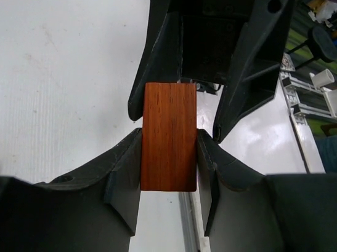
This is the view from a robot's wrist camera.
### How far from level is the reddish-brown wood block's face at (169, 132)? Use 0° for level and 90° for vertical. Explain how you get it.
Normal (right, down, forward): (-0.07, -0.22, -0.97)
Up: (0.57, -0.31, -0.76)
Result: 40 degrees

